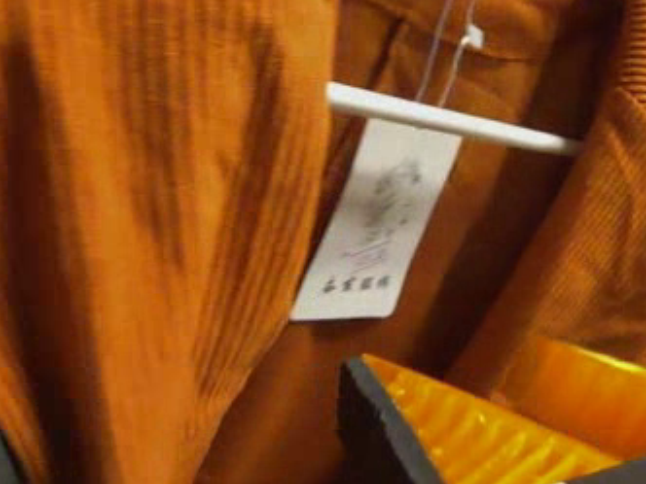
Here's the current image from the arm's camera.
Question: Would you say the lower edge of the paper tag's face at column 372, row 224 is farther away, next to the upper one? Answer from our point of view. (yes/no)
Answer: Yes.

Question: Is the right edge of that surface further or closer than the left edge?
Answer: Further.

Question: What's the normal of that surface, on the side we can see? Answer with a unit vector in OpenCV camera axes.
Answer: x=0.50, y=0.47, z=-0.73

